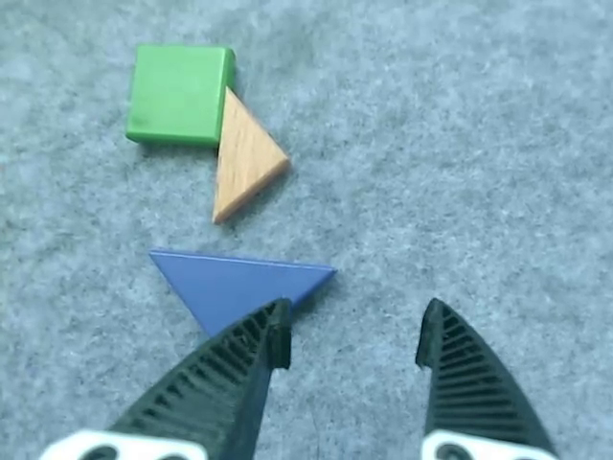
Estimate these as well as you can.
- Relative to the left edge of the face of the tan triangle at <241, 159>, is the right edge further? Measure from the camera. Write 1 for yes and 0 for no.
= 0
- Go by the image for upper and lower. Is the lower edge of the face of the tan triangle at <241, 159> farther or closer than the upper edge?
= closer
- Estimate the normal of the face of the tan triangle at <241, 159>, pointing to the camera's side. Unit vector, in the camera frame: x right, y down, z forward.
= x=-0.15, y=-0.08, z=-0.99
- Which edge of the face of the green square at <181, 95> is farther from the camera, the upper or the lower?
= upper
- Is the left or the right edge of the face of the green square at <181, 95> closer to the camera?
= right
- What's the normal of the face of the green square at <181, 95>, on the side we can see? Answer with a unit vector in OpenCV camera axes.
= x=-0.16, y=-0.09, z=-0.98
